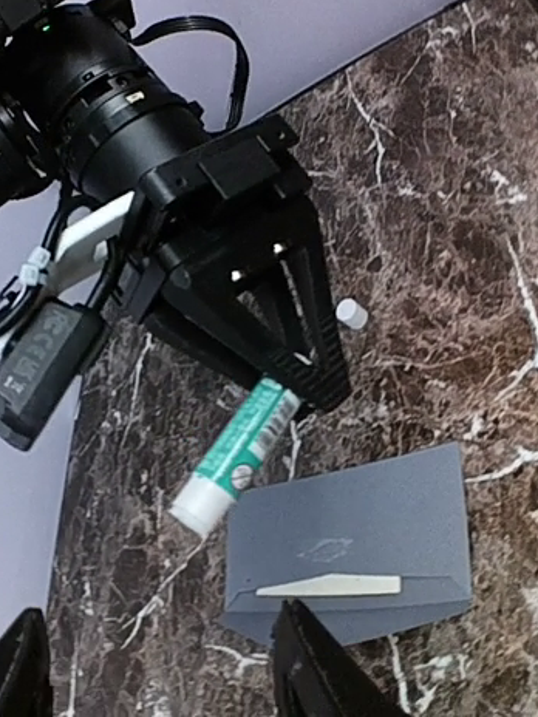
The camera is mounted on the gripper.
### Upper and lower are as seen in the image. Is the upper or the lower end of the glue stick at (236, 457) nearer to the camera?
The lower end

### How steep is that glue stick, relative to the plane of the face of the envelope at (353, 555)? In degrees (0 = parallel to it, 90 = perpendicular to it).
21 degrees

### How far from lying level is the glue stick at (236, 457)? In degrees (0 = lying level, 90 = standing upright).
21 degrees

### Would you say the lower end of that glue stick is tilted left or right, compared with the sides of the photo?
Left

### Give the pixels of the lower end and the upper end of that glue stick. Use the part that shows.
(186, 526) and (284, 388)

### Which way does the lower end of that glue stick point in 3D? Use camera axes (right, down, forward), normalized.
(-0.53, 0.75, -0.40)

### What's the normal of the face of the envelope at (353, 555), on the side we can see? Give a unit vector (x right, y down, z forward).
(-0.62, -0.33, -0.71)

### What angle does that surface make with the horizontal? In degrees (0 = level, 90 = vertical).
0 degrees

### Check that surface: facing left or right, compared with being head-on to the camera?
Left

